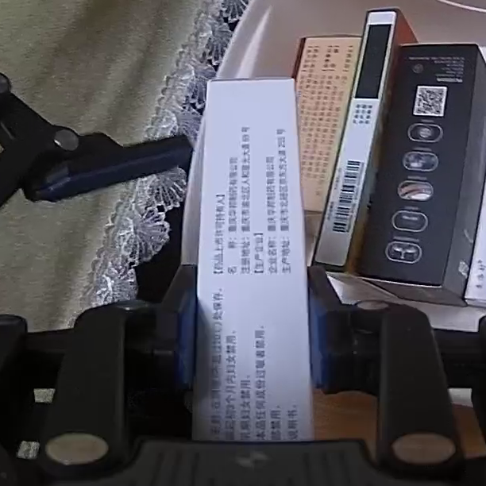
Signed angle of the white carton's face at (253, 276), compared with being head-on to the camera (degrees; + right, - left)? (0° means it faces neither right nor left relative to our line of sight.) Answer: -1
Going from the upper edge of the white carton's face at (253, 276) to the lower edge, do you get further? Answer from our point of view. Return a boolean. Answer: false
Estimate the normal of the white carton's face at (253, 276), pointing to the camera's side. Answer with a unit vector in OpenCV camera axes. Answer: x=-0.02, y=-0.44, z=-0.90
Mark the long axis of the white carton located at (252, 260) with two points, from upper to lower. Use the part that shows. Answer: (249, 79) and (255, 441)
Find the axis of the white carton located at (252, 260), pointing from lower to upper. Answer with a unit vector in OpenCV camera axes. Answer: x=-0.01, y=-0.90, z=0.44
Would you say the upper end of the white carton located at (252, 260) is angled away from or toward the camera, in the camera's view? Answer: away
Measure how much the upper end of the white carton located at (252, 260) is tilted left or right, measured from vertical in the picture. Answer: 1 degree left
